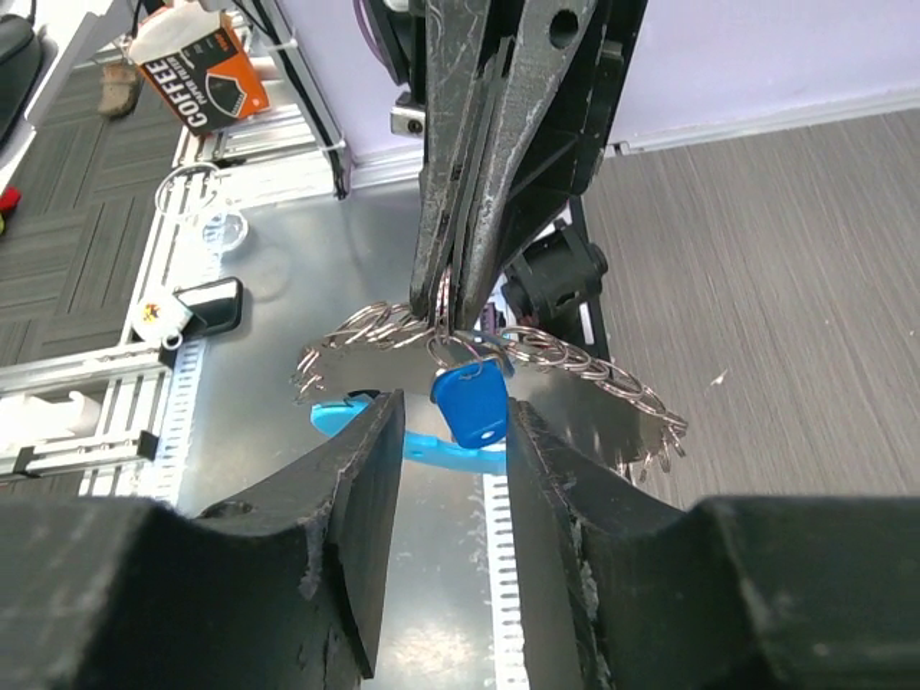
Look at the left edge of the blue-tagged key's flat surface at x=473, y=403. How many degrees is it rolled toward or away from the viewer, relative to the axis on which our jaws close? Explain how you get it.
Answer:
Normal (right, down, forward): [-0.01, 0.28, -0.96]
Line between the fingertips: [1.00, 0.01, 0.00]
Result: 0 deg
